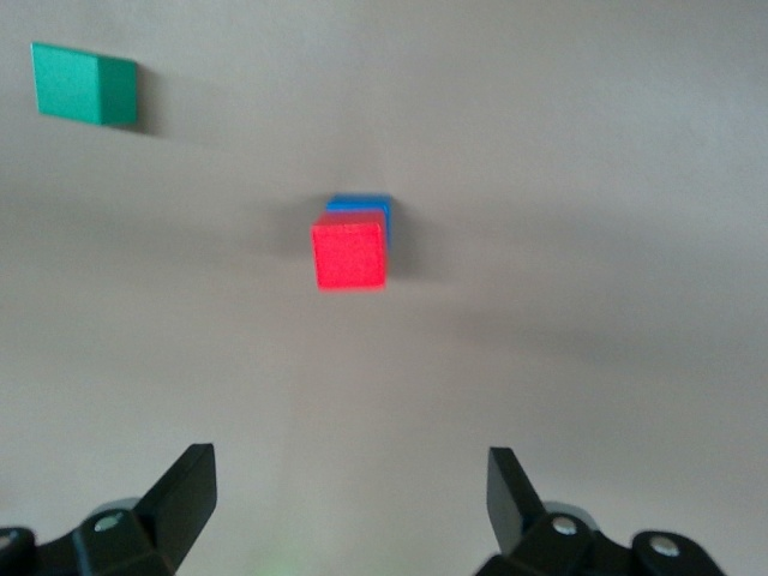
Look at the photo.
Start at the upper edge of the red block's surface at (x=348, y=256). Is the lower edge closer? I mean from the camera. Nope
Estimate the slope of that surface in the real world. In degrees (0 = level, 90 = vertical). 0°
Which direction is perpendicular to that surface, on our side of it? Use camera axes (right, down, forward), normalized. [-0.05, 0.36, -0.93]
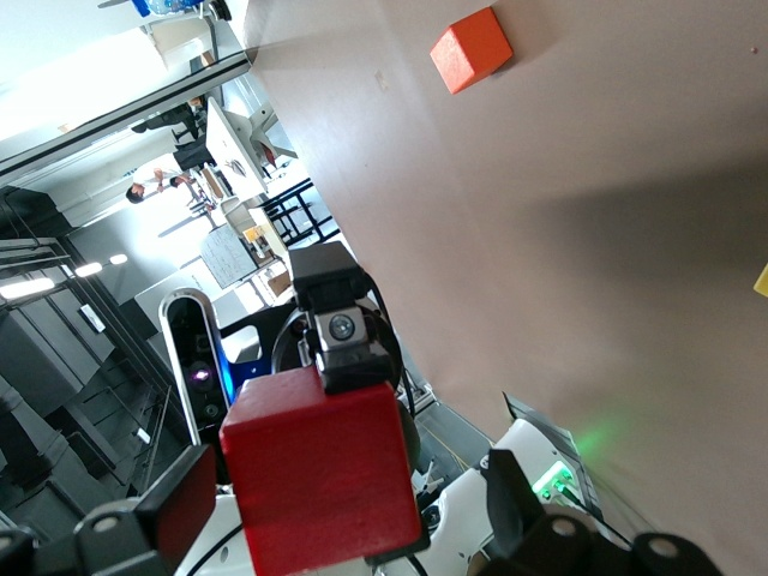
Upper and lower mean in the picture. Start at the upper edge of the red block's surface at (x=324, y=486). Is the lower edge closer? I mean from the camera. Nope
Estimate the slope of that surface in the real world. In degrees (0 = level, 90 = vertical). 79°
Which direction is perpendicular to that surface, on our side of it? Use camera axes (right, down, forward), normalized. [0.15, 0.15, -0.98]
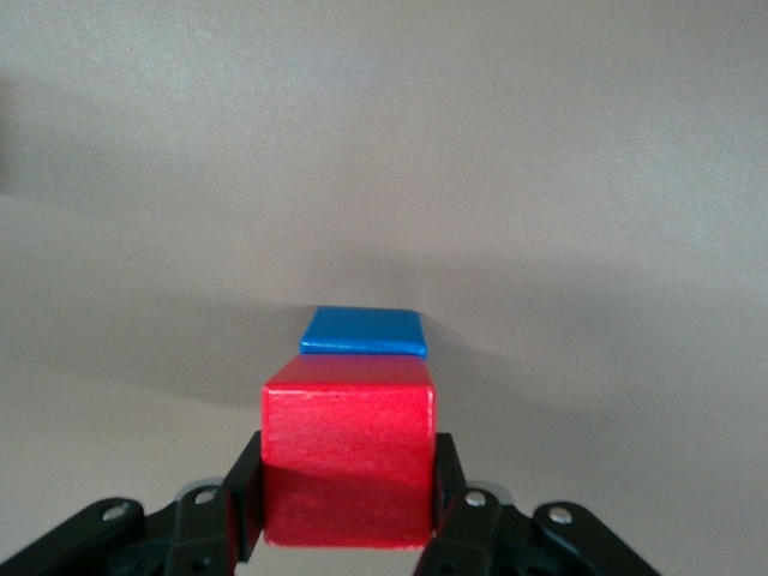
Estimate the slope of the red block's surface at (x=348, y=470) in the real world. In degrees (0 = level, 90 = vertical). 16°
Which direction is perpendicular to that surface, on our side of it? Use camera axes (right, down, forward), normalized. [0.00, -0.05, -1.00]
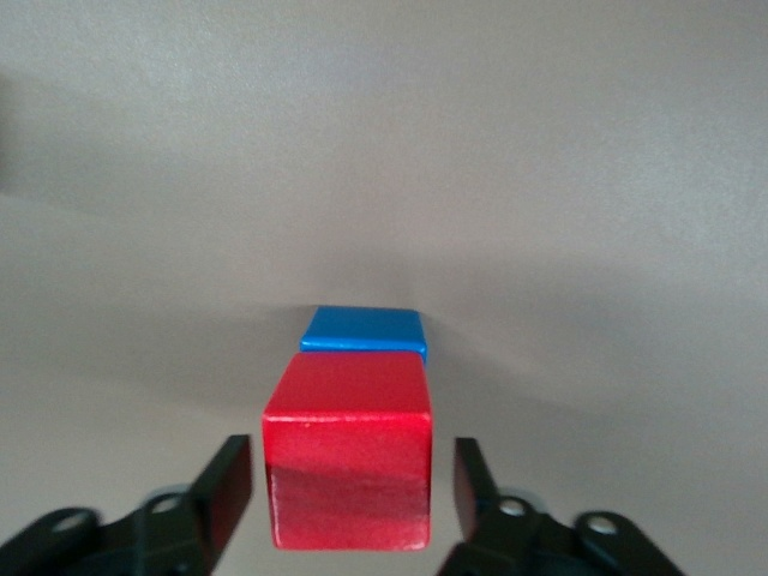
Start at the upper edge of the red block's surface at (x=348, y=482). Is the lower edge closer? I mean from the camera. Nope
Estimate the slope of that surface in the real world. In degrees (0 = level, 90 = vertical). 3°
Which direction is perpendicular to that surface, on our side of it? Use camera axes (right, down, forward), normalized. [0.01, 0.17, -0.98]
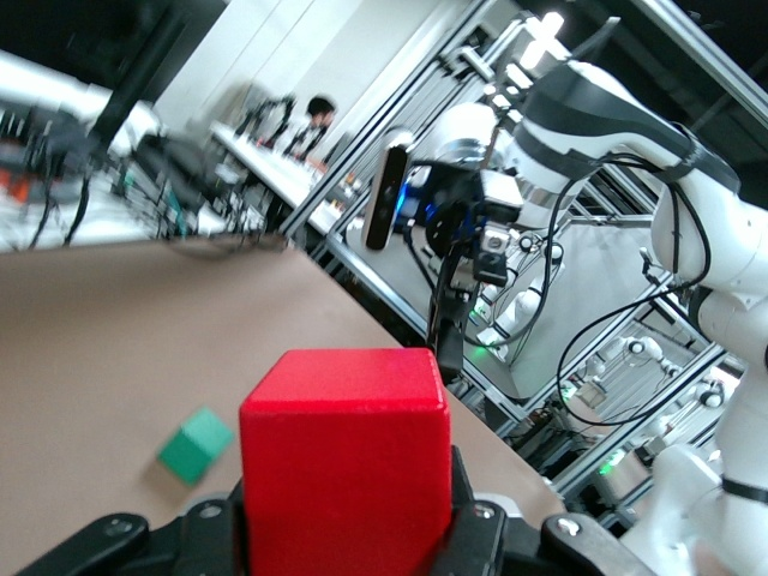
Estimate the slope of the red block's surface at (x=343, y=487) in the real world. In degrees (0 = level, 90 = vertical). 80°
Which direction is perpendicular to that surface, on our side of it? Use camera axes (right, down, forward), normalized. [0.01, 0.05, -1.00]
